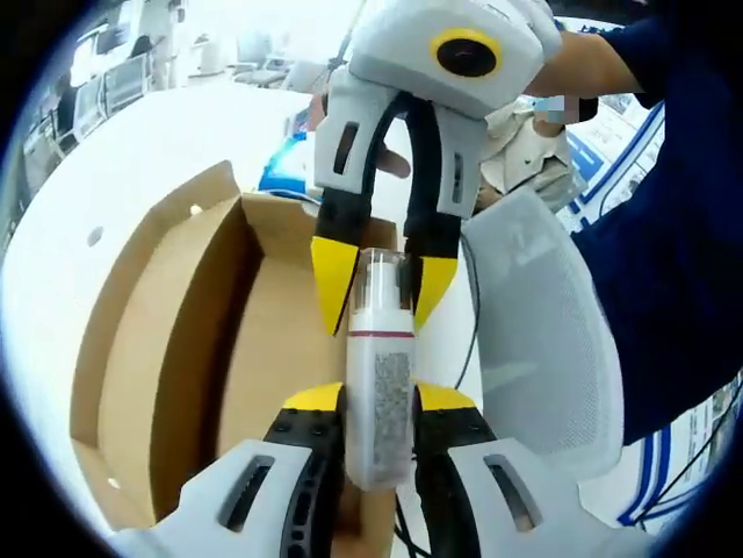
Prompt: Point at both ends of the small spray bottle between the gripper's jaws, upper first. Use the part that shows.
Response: (x=382, y=249) and (x=377, y=491)

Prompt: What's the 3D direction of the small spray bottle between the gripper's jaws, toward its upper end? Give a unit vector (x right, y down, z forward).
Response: [0.03, -0.94, 0.33]

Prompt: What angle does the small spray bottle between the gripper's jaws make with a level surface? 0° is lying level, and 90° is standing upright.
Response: 14°.

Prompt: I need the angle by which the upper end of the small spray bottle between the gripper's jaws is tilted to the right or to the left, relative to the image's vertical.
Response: Right by 1°.

